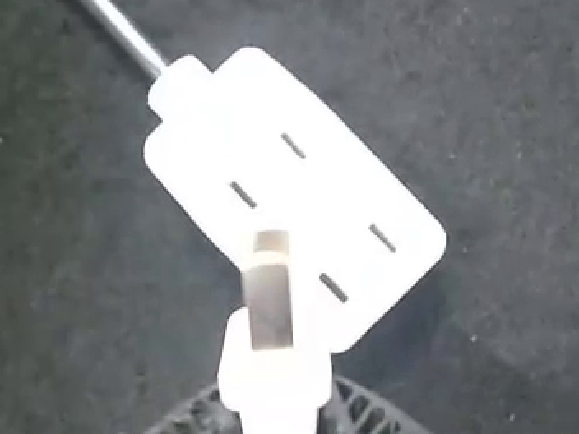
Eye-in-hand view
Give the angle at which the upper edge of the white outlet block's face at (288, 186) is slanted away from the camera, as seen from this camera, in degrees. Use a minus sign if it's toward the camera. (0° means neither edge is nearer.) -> 7
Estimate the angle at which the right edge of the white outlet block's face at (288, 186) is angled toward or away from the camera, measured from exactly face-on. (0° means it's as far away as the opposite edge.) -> 5 deg toward
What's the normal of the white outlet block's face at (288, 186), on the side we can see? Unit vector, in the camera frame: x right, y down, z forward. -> [-0.09, -0.07, -0.99]
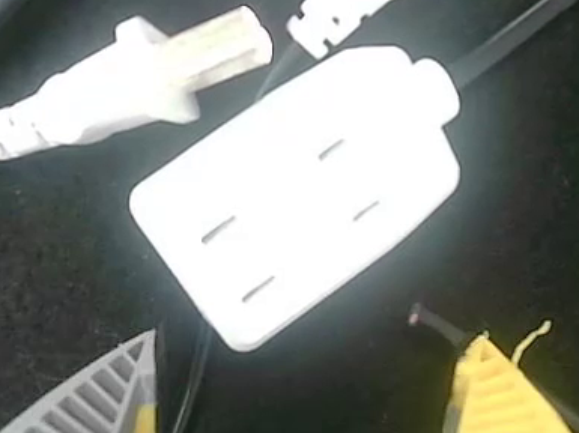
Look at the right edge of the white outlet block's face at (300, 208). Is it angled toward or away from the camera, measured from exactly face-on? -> Away
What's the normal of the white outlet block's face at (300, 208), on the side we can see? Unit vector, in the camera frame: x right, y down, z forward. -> [0.31, 0.13, -0.94]
